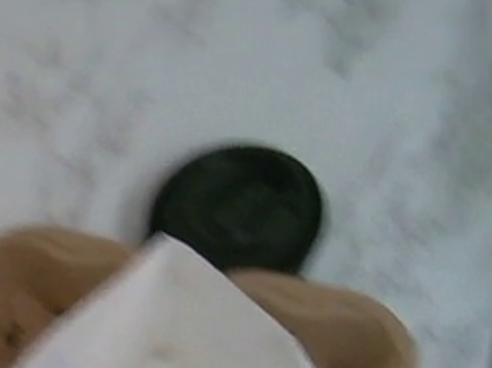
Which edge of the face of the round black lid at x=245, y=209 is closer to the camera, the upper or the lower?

the lower edge

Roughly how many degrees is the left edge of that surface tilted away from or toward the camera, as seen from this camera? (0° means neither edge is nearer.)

7° toward the camera

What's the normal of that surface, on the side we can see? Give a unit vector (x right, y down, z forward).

(0.10, -0.48, -0.87)

